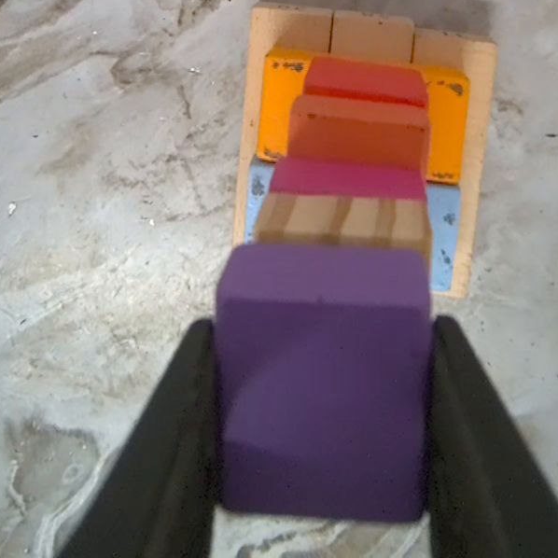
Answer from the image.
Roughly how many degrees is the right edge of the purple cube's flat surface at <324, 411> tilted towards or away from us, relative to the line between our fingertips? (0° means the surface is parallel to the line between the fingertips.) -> 3 degrees towards
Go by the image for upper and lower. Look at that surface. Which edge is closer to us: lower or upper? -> Upper
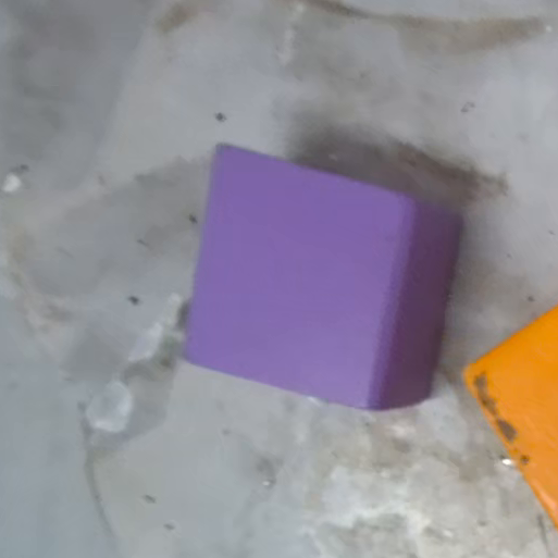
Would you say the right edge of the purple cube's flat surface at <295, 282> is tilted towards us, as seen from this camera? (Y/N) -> Y
